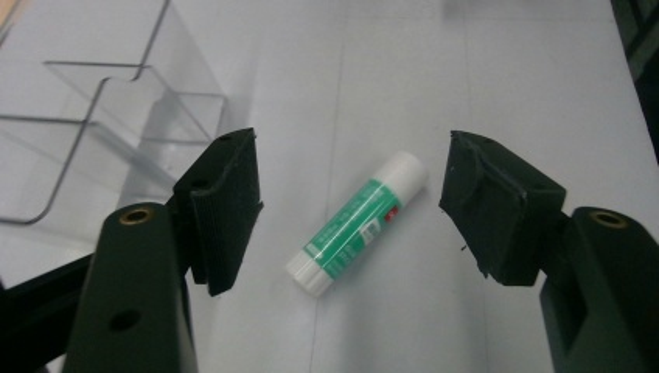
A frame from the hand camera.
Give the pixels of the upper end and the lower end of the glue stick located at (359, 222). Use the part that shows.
(418, 159) and (300, 285)

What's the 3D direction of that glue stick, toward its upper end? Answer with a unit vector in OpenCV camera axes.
(0.69, -0.70, 0.19)

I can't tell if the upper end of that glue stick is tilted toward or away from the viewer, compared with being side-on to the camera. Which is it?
Away.

